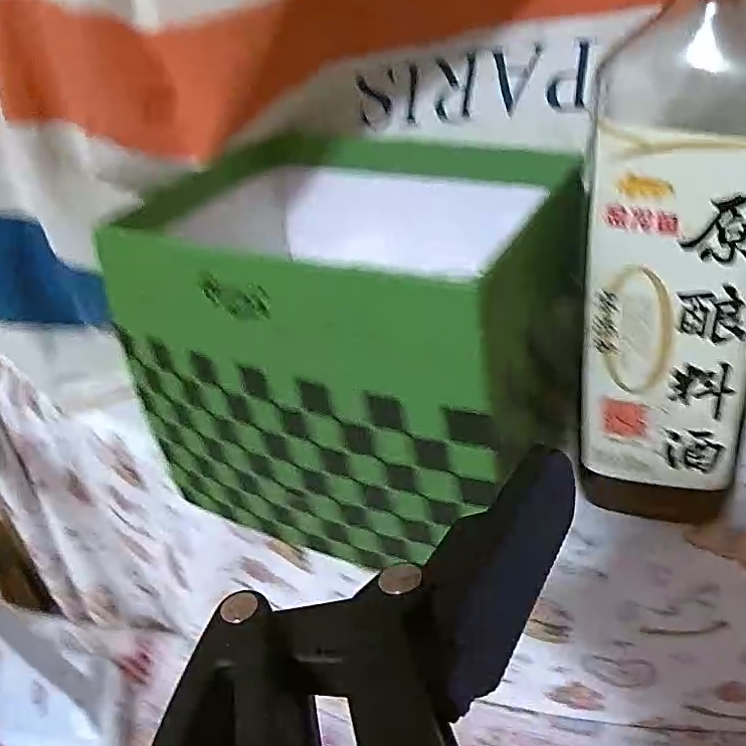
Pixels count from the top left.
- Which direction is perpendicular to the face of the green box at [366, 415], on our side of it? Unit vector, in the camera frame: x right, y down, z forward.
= x=-0.45, y=0.55, z=-0.70
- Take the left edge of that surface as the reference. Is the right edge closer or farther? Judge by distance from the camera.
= Closer.
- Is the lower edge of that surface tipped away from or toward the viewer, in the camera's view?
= Away.
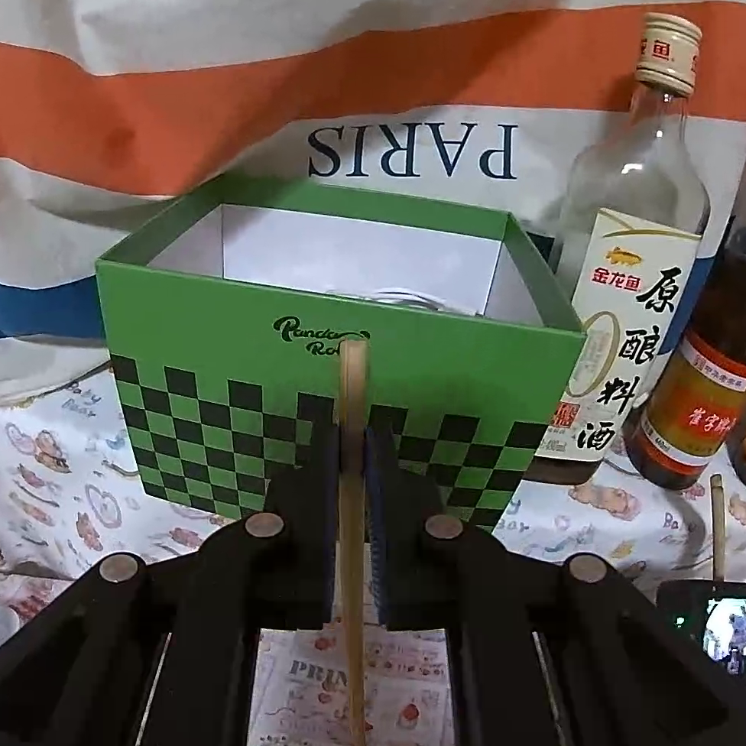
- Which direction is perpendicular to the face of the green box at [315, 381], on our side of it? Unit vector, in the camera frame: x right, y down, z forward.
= x=-0.08, y=0.59, z=-0.80
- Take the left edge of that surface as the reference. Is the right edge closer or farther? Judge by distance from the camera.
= Closer.
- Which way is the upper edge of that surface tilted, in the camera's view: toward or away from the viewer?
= Toward.
